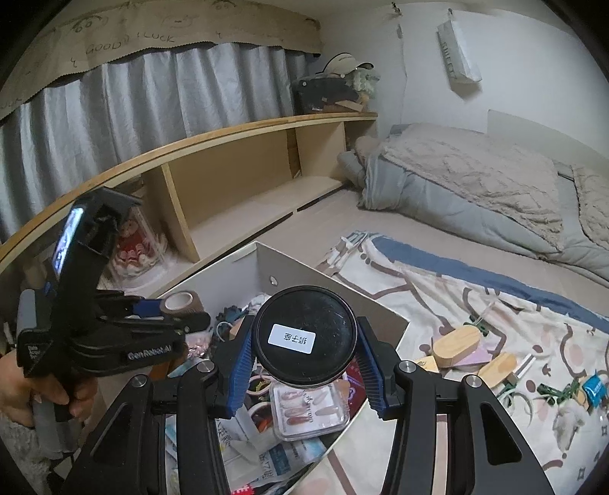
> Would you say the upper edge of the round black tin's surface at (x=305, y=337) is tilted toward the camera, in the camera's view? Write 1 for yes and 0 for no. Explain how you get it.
Normal (right, down, forward): x=-0.04, y=-0.65, z=-0.76
Result: 0
